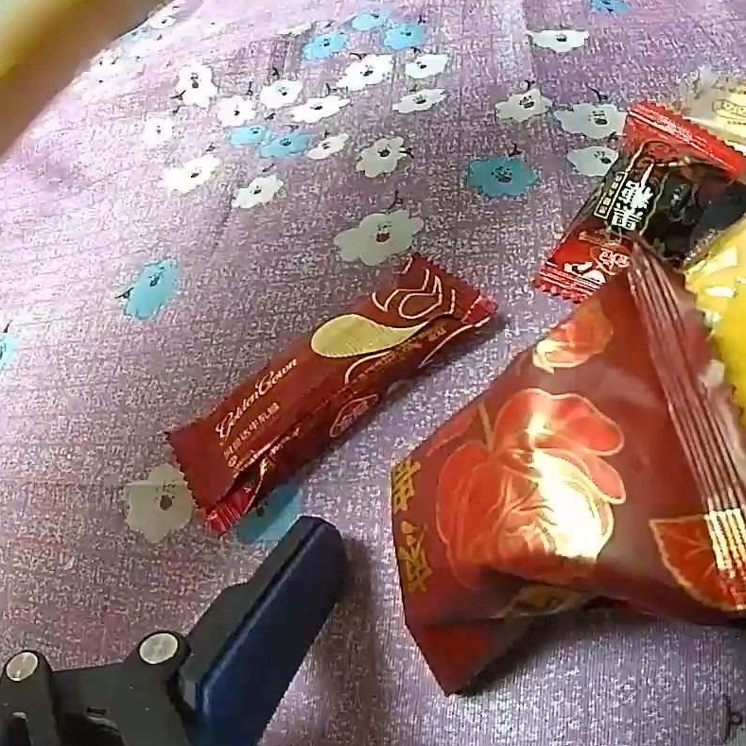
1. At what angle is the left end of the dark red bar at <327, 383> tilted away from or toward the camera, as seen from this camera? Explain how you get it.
Ends: left <188, 500>; right <474, 273>
Axis, right to left (right, down, forward): x=-0.79, y=0.60, z=-0.11
Result: Toward by 2°.
